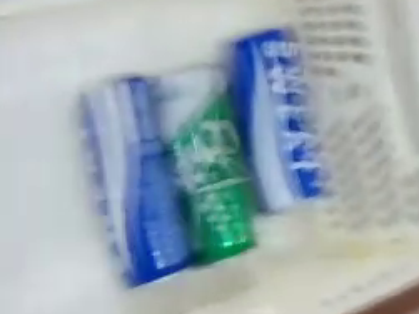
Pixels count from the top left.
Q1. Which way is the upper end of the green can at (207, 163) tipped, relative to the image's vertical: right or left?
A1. Left.

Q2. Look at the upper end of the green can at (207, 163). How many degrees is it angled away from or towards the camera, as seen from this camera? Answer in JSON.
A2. {"direction": "away", "degrees": 4}

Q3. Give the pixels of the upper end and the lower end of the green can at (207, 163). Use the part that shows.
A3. (186, 69) and (232, 256)

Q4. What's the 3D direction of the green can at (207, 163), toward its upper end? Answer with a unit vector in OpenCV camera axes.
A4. x=-0.25, y=-0.96, z=0.08

